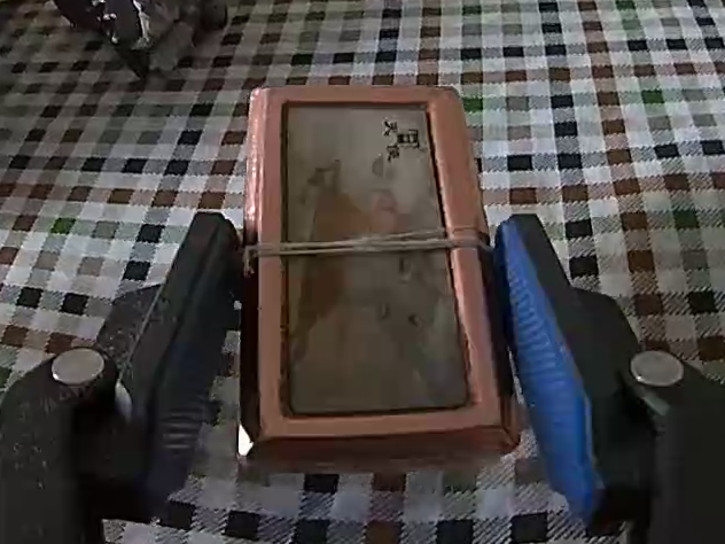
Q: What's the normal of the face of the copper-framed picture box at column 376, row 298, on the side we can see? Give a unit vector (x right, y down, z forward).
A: (0.01, -0.42, -0.91)
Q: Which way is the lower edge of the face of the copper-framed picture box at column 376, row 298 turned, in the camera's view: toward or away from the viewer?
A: Toward.
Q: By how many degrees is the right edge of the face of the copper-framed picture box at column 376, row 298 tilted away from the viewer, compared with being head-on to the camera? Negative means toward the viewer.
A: 2
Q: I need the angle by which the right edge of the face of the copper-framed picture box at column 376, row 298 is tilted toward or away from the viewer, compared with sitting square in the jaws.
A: 0°.
